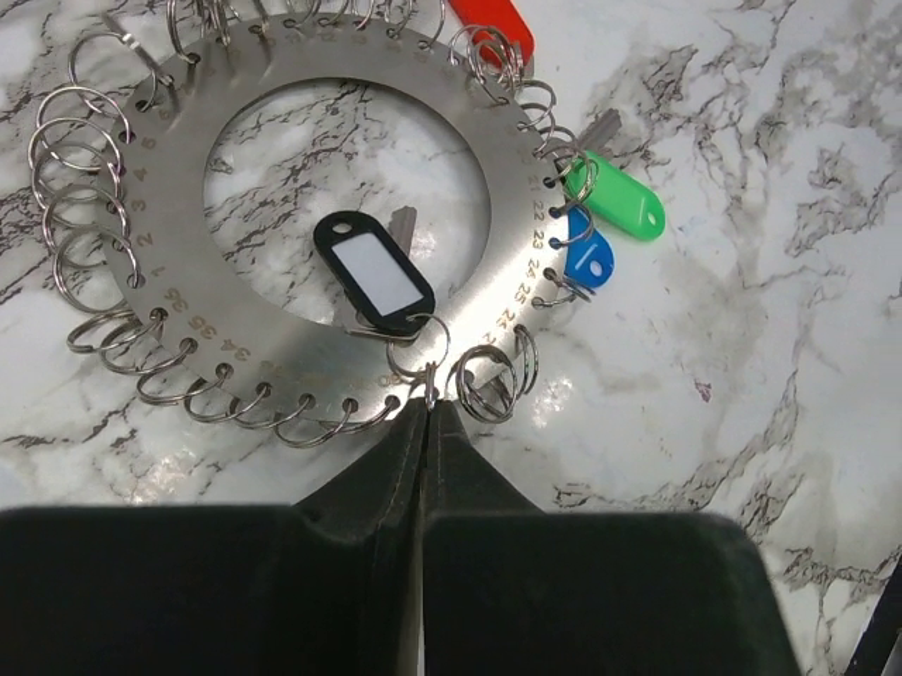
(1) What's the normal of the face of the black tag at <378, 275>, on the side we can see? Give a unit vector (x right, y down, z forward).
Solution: x=0.19, y=-0.35, z=-0.92
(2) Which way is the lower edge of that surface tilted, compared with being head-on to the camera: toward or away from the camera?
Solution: toward
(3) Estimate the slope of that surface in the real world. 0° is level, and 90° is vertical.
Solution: 10 deg
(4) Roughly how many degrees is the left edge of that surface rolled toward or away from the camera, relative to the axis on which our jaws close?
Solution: 12 deg toward
